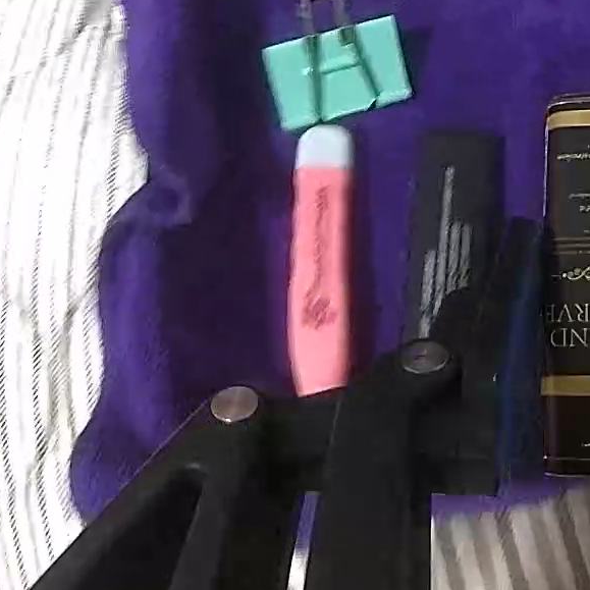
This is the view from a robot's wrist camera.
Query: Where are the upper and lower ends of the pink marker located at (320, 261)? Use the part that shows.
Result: (326, 125) and (322, 396)
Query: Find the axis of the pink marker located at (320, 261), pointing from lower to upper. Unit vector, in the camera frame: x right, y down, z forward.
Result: [0.05, -0.97, 0.26]
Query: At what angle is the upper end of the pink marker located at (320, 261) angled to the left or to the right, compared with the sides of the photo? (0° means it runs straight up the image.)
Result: right by 1°
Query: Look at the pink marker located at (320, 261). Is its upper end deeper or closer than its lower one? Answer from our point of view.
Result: deeper
